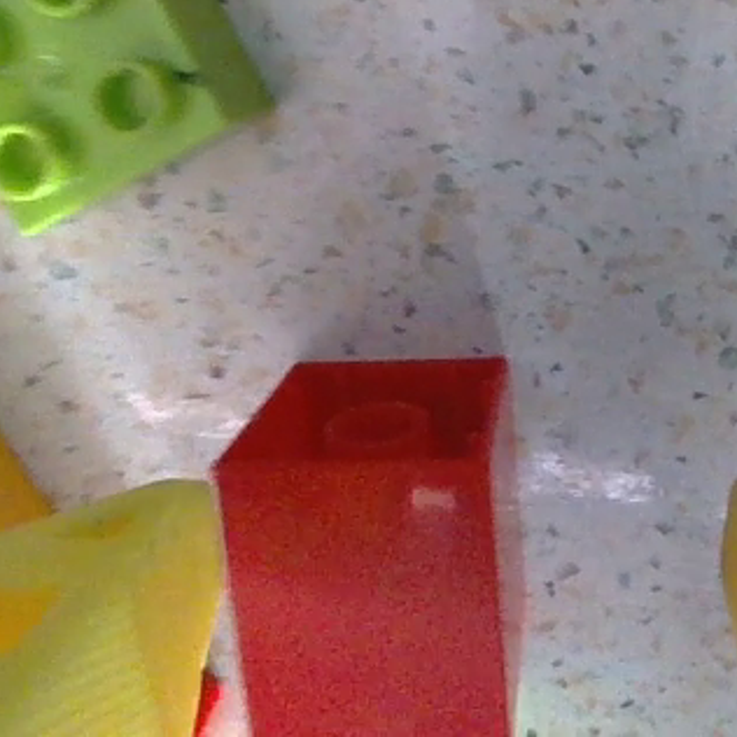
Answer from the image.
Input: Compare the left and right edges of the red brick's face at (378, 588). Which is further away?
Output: Left.
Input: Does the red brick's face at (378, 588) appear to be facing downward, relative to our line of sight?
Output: Yes.
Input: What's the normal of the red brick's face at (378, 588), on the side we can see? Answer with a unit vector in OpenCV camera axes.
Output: (-0.20, 0.35, -0.92)
